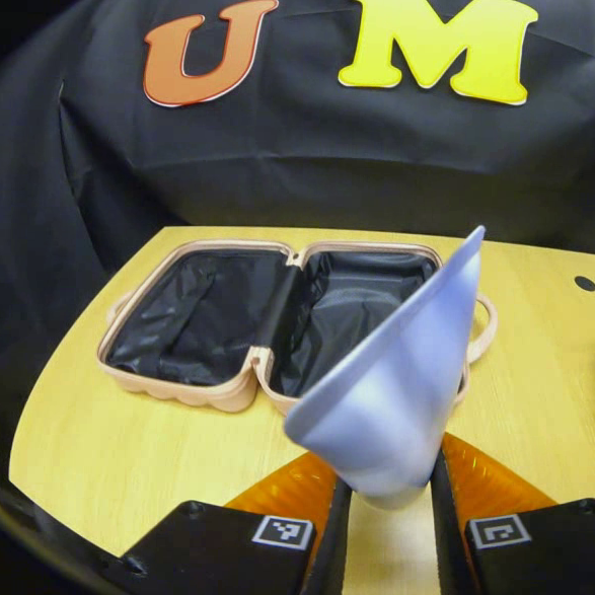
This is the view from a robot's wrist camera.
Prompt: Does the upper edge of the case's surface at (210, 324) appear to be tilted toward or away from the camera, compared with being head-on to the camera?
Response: Away

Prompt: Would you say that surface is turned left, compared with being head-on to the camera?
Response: Yep

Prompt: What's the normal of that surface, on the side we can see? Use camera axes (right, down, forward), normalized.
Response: x=-0.08, y=-0.72, z=-0.69

